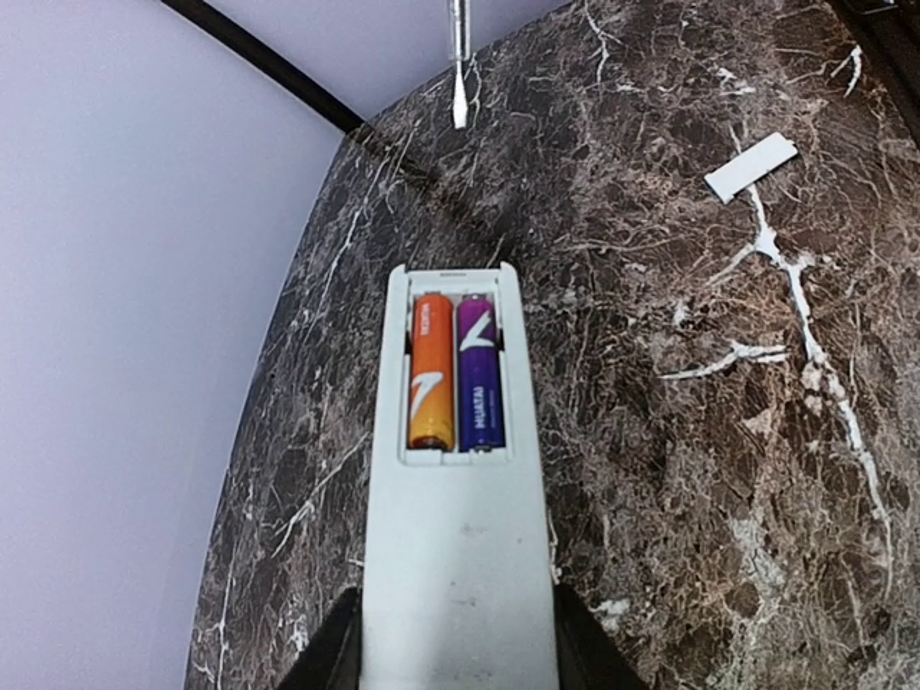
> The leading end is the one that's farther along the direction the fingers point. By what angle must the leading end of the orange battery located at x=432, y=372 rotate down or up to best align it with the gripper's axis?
Turn it down by 26°.
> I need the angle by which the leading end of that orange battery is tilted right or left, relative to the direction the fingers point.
0°.
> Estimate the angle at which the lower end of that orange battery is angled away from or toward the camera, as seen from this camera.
Toward the camera by 38°.
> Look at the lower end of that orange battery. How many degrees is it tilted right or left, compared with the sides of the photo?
Left by 1°.
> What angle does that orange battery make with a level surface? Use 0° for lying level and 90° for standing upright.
7°.
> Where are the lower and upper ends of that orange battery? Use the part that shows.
x=430, y=450 and x=434, y=295
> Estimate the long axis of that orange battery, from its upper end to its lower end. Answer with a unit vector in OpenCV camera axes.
[0.02, 0.76, -0.65]
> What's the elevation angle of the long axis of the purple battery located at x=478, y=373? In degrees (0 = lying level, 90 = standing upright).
7°.
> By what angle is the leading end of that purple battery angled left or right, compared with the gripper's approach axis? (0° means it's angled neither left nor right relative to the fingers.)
Right by 1°.
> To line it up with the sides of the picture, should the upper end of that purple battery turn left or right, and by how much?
Turn it right by 2°.
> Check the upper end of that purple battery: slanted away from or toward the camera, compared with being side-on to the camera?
Away from the camera.
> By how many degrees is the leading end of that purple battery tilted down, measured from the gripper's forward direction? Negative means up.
-26
